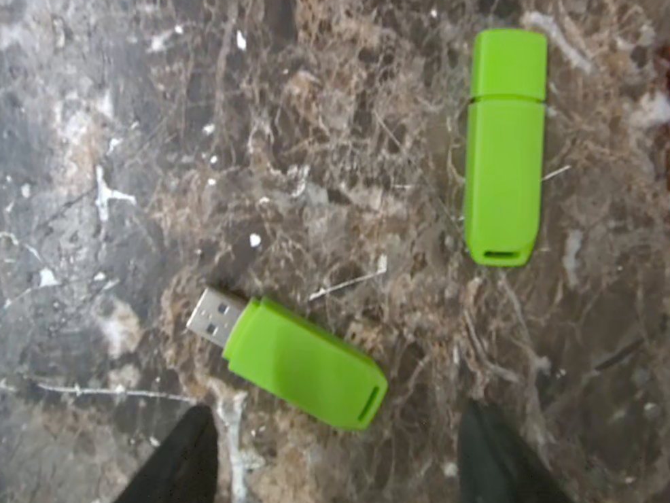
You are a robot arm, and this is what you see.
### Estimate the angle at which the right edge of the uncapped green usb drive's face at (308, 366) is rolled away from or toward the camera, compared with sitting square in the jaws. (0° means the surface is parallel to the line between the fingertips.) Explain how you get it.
Normal (right, down, forward): (0.06, 0.19, -0.98)
Line between the fingertips: (1.00, 0.01, -0.02)
Result: 4 degrees away from the camera

